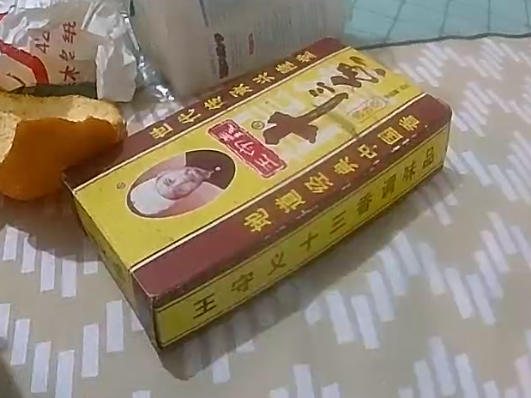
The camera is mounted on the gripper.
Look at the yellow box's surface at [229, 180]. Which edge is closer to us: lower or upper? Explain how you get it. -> Normal (right, down, forward): (0.00, -0.72, -0.69)
Result: lower
